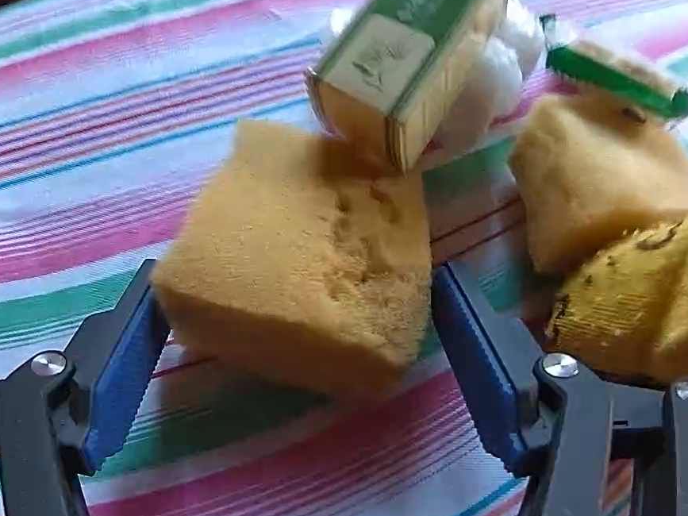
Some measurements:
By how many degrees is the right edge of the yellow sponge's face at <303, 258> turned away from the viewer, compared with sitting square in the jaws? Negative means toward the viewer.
13
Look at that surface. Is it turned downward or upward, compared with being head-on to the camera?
Upward.
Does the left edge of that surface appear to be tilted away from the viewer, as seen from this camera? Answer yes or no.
No.
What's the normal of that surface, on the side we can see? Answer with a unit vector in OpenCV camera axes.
x=0.31, y=-0.50, z=-0.81
